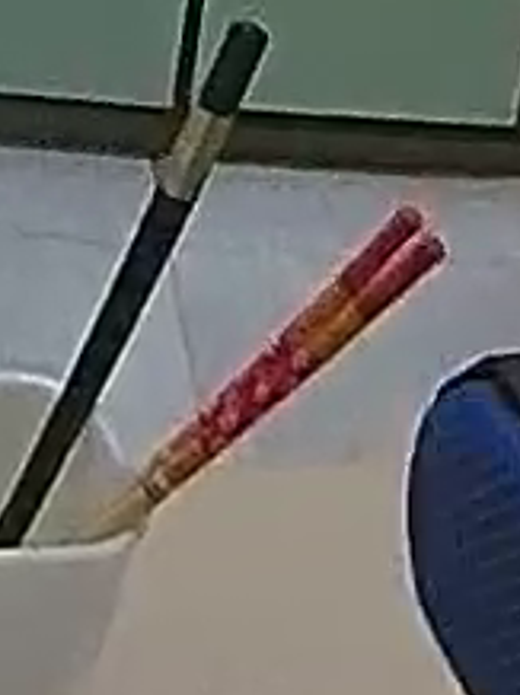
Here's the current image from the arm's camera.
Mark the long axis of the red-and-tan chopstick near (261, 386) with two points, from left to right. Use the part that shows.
(87, 540) and (430, 225)

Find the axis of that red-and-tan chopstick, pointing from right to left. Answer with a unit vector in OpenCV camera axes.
x=-0.62, y=0.58, z=0.52

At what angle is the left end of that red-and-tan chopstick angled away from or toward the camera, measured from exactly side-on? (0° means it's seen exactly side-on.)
33 degrees away from the camera.

